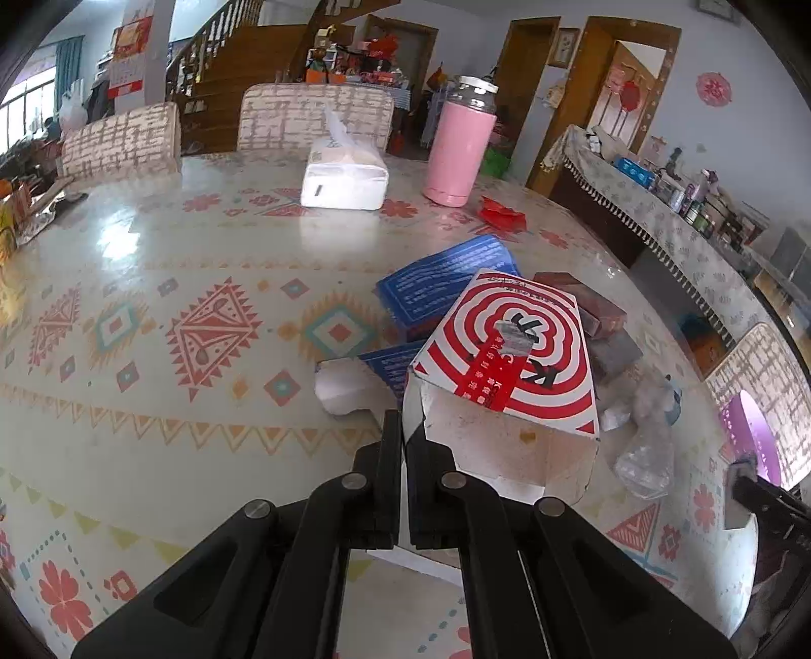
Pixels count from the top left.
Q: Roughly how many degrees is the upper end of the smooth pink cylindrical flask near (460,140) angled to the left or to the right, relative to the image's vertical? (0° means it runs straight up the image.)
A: 16 degrees right
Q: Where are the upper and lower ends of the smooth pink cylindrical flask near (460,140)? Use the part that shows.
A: (478,78) and (442,204)
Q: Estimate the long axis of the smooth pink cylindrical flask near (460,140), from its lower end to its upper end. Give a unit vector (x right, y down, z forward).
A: x=0.20, y=-0.72, z=-0.66
